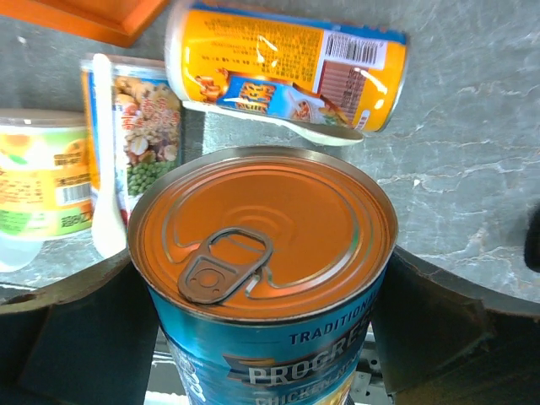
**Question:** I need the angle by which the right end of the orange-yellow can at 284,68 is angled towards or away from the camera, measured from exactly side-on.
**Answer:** 5 deg towards

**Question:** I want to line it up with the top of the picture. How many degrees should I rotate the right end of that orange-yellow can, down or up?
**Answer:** turn it 10 deg up

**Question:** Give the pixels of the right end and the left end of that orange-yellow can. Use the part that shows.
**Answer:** 400,90 and 165,47

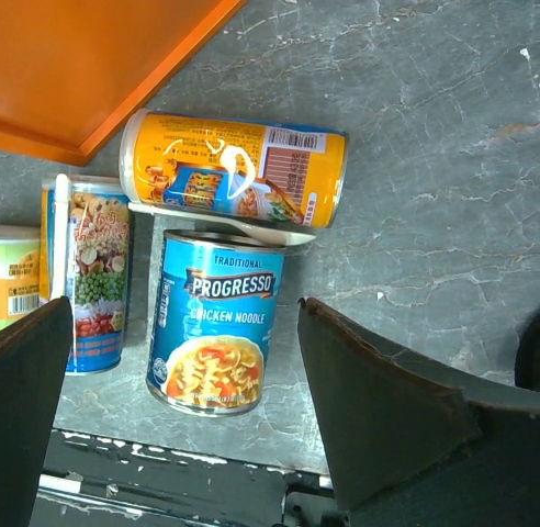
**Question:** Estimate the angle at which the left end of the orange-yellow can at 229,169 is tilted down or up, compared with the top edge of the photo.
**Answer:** 7 deg up

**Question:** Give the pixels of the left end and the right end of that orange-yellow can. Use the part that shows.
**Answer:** 120,156 and 342,182

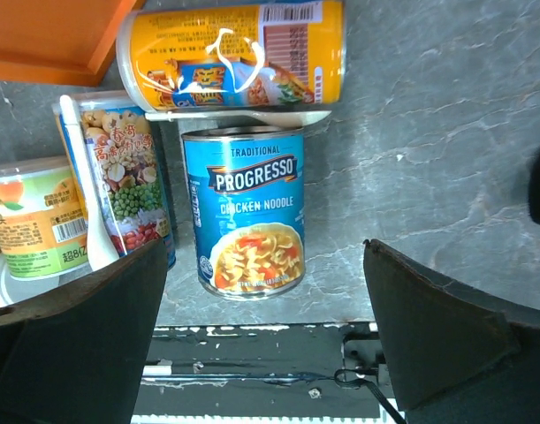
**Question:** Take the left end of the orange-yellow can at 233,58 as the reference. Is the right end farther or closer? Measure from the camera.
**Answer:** closer

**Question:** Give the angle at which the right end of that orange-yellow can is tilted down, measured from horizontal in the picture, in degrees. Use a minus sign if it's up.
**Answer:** -2

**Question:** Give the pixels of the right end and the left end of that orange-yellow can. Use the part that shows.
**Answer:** 344,54 and 118,62

